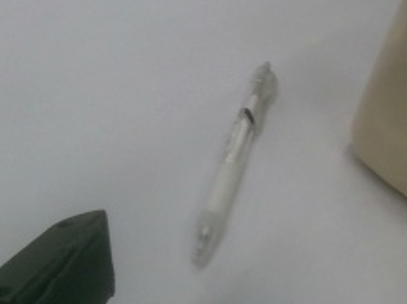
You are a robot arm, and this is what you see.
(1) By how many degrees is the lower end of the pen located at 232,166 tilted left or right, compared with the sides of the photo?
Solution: Left by 20°
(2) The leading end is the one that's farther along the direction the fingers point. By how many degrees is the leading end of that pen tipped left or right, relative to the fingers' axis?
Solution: Right by 17°
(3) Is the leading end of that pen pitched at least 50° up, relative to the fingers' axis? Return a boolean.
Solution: False
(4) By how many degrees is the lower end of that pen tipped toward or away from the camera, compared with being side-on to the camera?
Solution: Toward by 45°
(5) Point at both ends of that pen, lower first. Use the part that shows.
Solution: 197,264 and 270,64
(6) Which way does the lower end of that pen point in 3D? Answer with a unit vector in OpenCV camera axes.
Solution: [-0.31, 0.68, -0.66]
